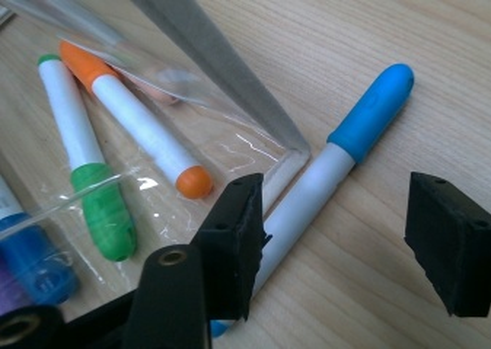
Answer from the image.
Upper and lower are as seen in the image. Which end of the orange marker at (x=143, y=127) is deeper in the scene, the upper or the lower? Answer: upper
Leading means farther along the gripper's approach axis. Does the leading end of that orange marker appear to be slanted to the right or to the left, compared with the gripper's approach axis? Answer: left
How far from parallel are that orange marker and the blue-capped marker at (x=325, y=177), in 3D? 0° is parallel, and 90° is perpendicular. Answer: 84 deg
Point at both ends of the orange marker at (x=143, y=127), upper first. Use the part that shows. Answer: (x=63, y=41) and (x=206, y=195)
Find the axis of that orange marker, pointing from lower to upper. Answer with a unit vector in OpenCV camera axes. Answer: [-0.63, -0.62, 0.47]
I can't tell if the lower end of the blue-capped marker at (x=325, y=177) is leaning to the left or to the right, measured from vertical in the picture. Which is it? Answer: left
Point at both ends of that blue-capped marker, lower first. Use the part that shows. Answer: (x=244, y=286) and (x=407, y=66)
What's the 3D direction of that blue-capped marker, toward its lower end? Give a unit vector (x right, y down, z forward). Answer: [-0.60, 0.80, 0.03]
